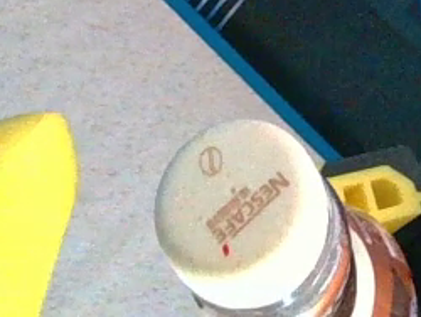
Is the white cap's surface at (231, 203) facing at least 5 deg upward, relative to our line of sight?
yes
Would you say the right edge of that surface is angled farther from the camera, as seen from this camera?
no
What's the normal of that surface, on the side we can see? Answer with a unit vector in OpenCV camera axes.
x=-0.35, y=-0.34, z=-0.87
